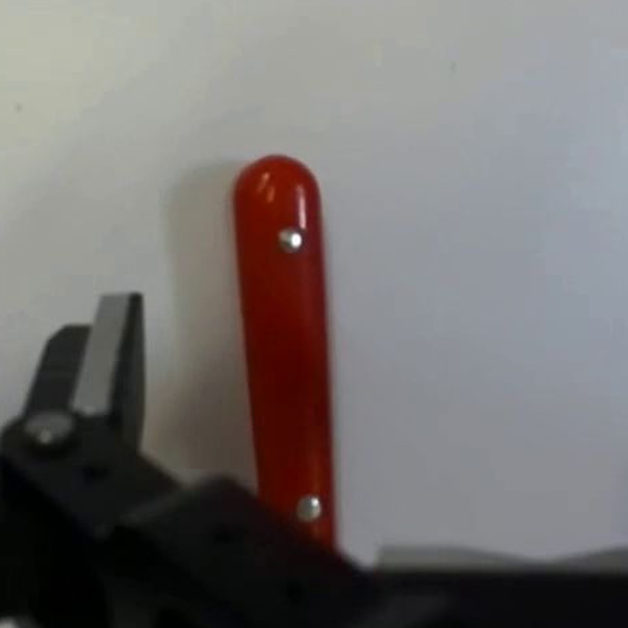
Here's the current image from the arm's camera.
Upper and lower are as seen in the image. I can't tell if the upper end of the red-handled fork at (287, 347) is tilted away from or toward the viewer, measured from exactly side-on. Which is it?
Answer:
Toward.
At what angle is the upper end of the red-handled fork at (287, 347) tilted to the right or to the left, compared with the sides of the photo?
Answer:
4° left.
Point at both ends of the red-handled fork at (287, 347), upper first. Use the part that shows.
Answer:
(273, 155) and (303, 550)
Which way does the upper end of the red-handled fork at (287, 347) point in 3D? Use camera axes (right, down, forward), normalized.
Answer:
x=-0.07, y=-0.99, z=-0.13
